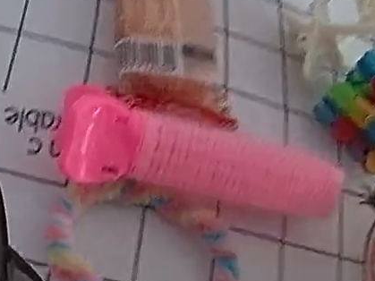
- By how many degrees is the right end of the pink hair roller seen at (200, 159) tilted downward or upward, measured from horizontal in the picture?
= downward by 13 degrees
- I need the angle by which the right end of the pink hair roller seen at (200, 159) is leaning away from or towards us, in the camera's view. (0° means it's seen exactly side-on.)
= away from us by 26 degrees
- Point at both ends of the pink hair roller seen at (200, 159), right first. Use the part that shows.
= (340, 194) and (57, 127)
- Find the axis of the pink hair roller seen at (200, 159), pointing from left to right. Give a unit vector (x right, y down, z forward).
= [0.90, 0.21, 0.38]
